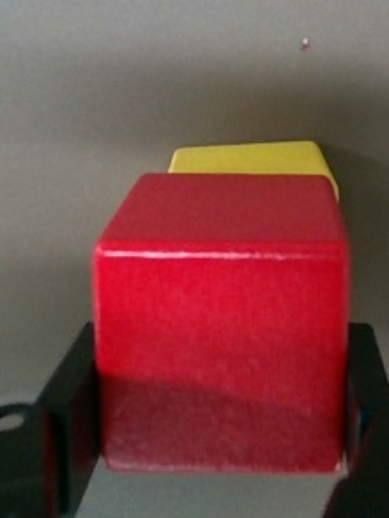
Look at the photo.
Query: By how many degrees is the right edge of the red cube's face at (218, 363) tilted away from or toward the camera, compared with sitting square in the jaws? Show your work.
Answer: Normal (right, down, forward): (-0.12, 0.34, -0.93)
Line between the fingertips: (0.99, -0.01, -0.11)
Result: 1° toward.
